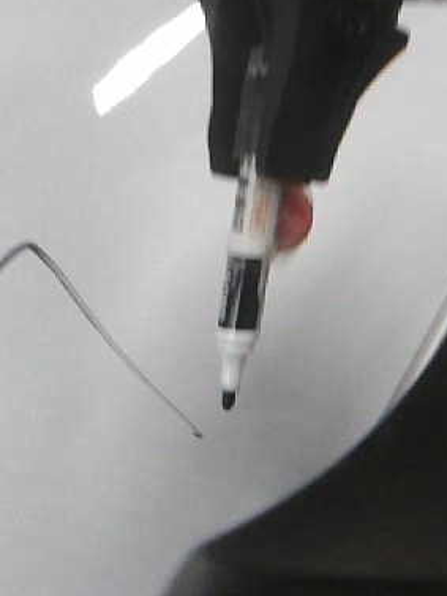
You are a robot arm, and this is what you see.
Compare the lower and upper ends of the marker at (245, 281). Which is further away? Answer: Lower
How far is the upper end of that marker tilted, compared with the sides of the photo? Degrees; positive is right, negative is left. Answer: 8
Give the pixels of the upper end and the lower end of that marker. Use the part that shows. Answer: (262, 158) and (227, 410)
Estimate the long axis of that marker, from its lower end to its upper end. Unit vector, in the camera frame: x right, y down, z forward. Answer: x=0.10, y=-0.96, z=-0.25
